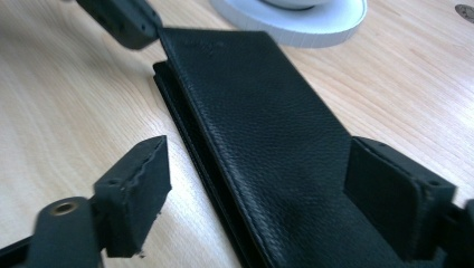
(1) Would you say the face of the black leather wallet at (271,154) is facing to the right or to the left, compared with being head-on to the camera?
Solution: right
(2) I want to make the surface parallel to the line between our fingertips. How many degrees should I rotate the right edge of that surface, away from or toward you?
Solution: turn it toward me by 13°
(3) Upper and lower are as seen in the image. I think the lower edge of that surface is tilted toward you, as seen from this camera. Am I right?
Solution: yep
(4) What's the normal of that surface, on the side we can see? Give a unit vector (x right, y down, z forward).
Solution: (0.24, -0.52, -0.82)
